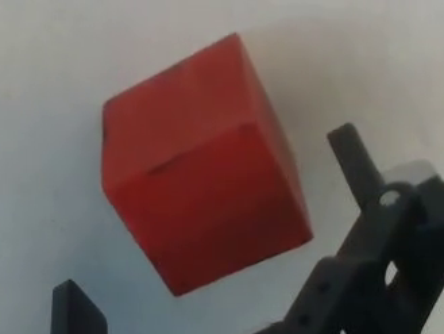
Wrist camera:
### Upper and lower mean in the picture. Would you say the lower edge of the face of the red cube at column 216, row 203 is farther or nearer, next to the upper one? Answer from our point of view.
farther

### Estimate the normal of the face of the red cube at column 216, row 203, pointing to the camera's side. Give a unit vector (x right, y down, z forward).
x=0.08, y=0.55, z=-0.83

